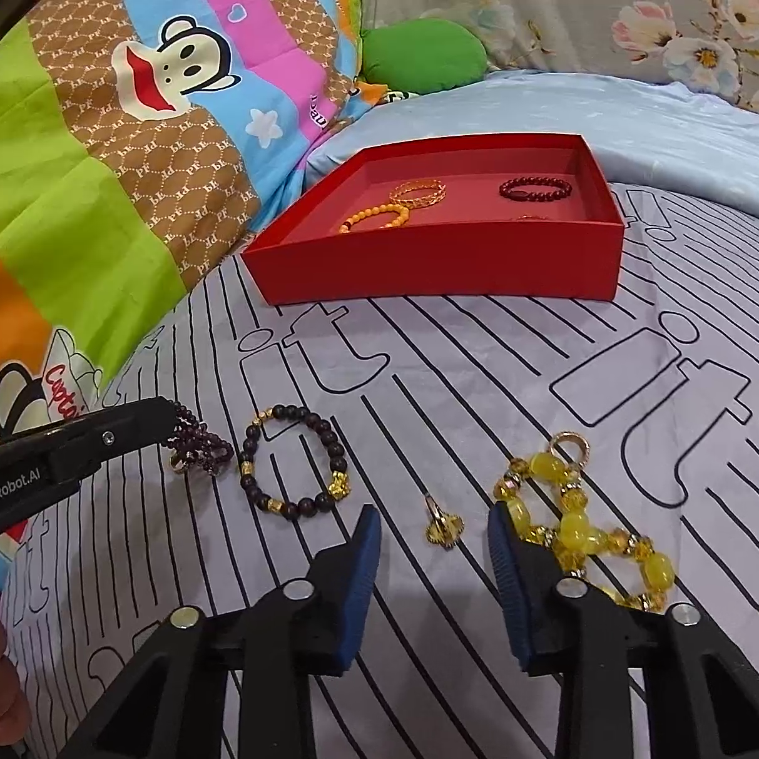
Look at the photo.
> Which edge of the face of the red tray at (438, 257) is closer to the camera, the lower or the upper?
Upper.
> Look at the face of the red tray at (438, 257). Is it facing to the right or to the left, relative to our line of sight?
Left.
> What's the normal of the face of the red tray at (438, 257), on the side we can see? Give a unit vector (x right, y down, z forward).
x=-0.28, y=0.77, z=-0.57
